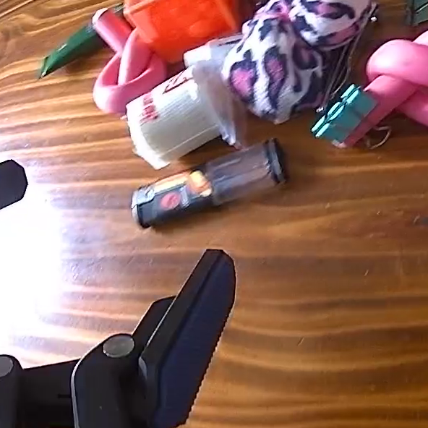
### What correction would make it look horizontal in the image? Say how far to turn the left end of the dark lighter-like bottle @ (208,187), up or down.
Turn it up by 18 degrees.

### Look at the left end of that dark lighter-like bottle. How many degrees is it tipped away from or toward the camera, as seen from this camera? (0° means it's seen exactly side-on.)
Away by 19 degrees.

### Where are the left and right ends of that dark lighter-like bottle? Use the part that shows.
(131,212) and (286,161)

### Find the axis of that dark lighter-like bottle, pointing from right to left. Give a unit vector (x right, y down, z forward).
(-0.91, 0.28, 0.32)

